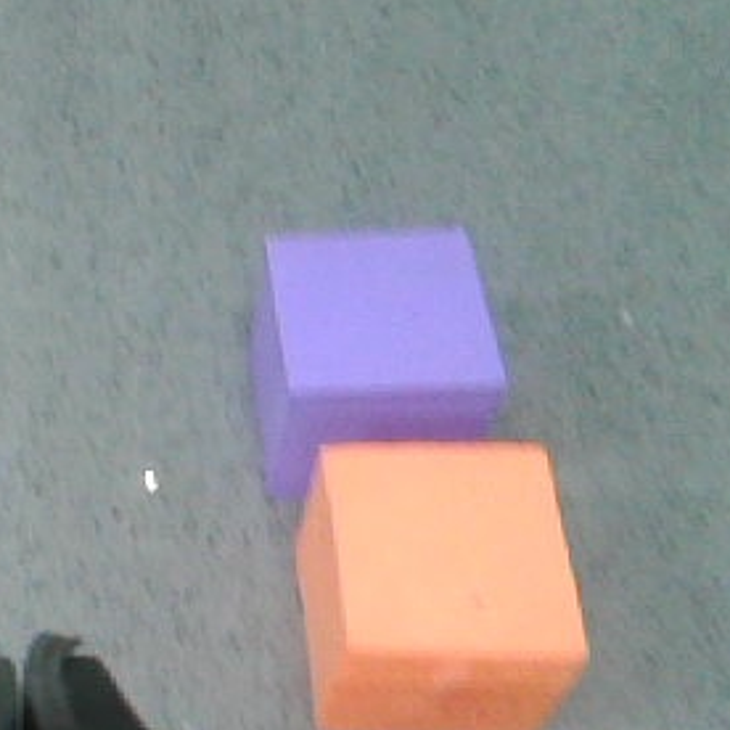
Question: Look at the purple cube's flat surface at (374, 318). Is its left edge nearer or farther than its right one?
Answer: nearer

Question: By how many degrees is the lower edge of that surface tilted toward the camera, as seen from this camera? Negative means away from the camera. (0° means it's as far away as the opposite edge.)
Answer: 40

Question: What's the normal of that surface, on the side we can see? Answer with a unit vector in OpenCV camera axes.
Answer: [0.13, -0.61, -0.79]

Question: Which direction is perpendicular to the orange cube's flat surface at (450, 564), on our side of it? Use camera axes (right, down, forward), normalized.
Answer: [0.13, -0.61, -0.78]

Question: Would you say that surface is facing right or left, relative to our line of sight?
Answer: right

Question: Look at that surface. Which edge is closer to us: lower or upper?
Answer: lower

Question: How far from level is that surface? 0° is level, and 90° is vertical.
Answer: 0 deg

